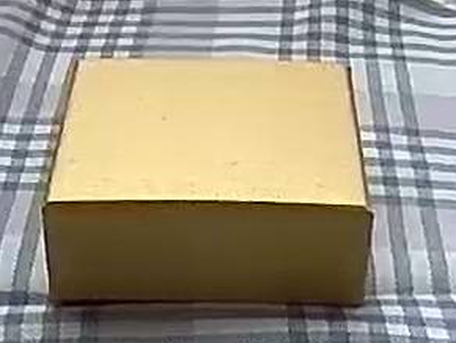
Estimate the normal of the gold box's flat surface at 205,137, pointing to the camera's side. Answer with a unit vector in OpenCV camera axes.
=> (0.02, -0.83, -0.56)
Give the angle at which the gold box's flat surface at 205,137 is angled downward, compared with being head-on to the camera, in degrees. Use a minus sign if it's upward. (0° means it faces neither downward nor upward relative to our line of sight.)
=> -58
